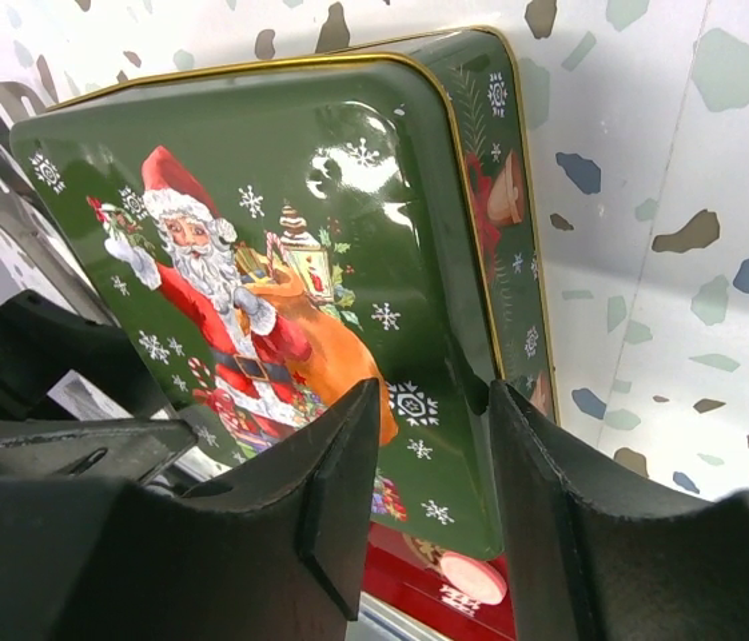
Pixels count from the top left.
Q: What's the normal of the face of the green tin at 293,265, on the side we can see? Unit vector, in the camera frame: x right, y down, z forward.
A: x=-0.54, y=0.54, z=-0.64
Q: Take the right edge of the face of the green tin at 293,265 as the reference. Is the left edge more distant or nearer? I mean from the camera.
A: More distant.
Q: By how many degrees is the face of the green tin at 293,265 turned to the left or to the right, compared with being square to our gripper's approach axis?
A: To the left by 28°.
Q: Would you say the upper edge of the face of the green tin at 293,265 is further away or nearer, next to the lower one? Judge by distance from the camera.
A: Nearer.
